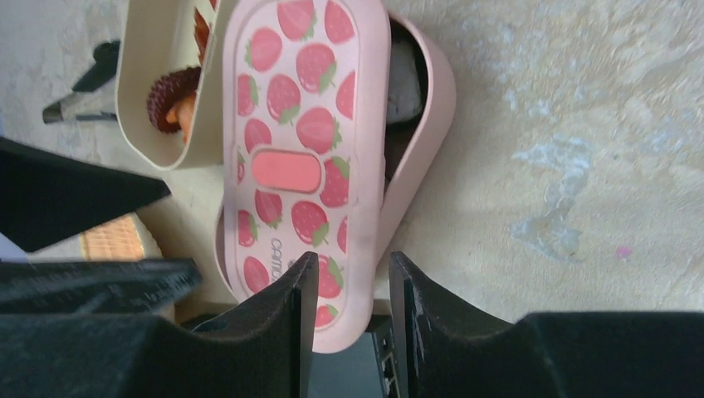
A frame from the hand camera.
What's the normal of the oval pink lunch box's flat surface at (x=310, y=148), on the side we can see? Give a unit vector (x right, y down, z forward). [-0.52, 0.12, -0.85]
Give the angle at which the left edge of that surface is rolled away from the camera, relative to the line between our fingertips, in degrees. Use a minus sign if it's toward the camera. 30
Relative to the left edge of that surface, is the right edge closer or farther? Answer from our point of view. Closer
